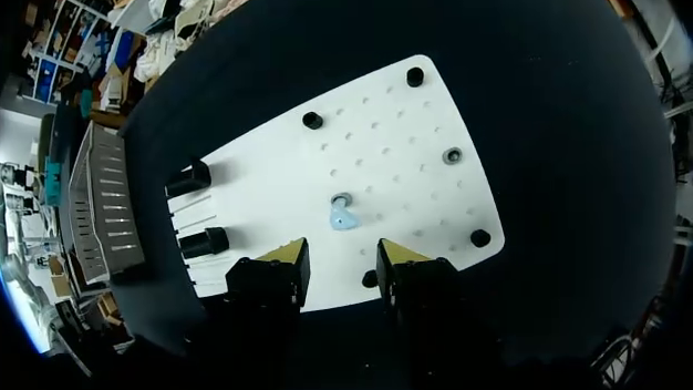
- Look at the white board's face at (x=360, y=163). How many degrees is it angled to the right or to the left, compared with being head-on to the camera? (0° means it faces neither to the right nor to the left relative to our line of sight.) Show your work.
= Normal (right, down, forward): (-0.23, 0.06, -0.97)
Result: 10° left
